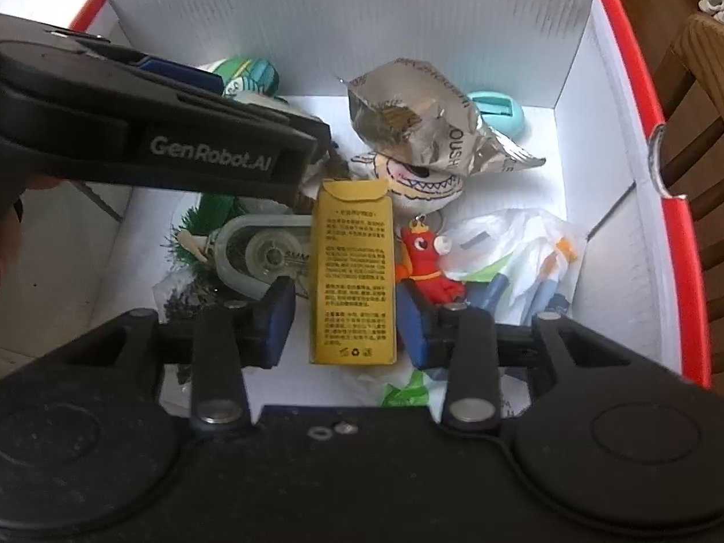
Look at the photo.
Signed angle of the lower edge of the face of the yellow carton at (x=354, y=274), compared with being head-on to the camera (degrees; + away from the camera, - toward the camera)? -10
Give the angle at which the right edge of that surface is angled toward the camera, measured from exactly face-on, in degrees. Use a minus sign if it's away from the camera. -2
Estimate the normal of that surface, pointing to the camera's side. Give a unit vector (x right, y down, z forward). (0.05, -0.18, -0.98)
